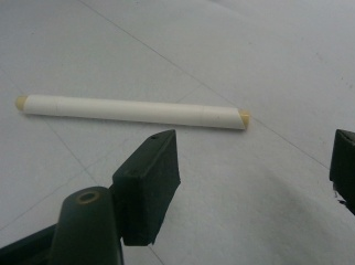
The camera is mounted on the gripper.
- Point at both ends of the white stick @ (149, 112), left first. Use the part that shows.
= (15, 102) and (248, 119)
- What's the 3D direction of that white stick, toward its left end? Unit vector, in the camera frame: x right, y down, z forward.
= x=-0.96, y=-0.08, z=0.25
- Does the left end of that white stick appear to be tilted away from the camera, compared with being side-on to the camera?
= yep
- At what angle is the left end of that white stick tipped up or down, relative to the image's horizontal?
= up by 4 degrees
